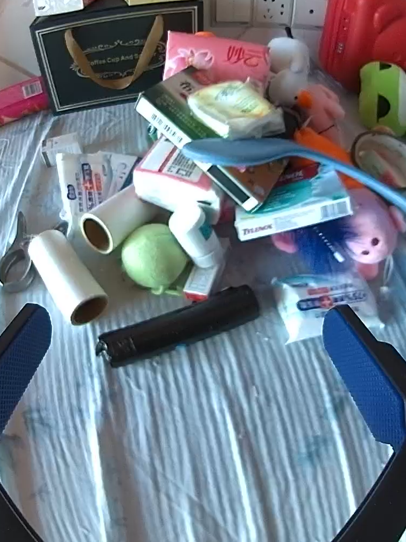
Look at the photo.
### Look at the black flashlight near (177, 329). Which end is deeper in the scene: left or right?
Right

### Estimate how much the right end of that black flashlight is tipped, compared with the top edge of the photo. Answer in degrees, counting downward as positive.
-20

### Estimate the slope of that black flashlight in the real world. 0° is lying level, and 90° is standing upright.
4°

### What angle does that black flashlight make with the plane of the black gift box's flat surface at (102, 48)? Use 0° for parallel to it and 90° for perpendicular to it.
13°

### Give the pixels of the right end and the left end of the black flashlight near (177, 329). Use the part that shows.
(257, 298) and (96, 356)

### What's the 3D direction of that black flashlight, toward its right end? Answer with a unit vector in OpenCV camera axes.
[0.91, -0.32, 0.27]

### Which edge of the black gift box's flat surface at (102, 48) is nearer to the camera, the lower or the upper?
Upper

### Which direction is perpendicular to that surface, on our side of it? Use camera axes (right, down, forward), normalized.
[0.19, 0.86, -0.48]

